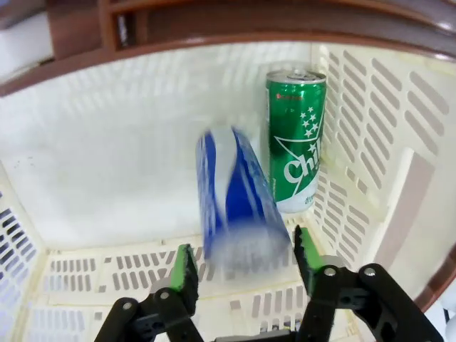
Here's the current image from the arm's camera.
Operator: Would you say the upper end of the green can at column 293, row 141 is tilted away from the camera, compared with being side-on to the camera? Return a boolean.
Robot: False
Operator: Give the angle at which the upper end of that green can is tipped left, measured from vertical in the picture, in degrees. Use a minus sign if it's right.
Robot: -1
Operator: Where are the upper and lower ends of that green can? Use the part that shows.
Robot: column 293, row 70 and column 290, row 212
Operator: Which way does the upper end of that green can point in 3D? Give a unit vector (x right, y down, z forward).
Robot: (-0.09, -0.87, -0.48)
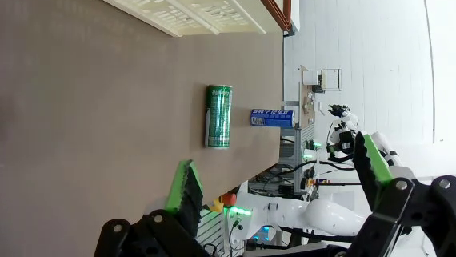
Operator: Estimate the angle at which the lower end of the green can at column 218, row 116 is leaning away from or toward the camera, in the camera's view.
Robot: Away from the camera by 2°.
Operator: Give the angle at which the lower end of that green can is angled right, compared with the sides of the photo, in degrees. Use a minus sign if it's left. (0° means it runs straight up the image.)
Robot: -3
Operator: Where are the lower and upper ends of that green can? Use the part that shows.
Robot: column 217, row 148 and column 220, row 85
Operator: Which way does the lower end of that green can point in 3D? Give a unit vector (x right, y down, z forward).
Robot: (-0.06, 1.00, 0.07)
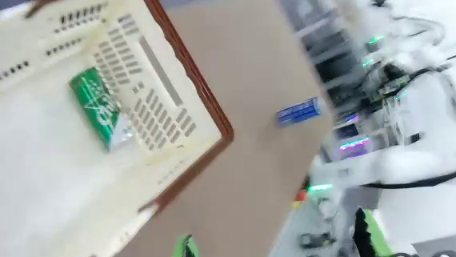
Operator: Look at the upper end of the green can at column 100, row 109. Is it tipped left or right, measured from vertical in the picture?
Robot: Left.
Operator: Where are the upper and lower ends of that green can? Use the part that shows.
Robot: column 79, row 73 and column 123, row 143
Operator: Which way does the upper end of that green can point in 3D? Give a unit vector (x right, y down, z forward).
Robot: (-0.54, -0.83, -0.17)
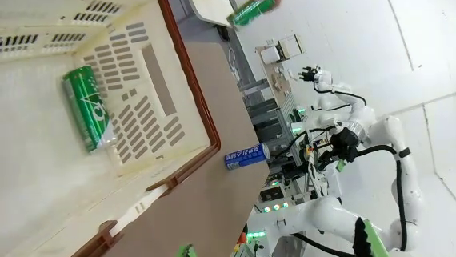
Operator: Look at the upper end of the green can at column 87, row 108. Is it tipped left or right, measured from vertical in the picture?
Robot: Left.
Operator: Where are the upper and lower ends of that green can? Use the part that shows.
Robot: column 75, row 69 and column 102, row 147
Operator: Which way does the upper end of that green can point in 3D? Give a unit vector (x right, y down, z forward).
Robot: (-0.35, -0.93, -0.08)
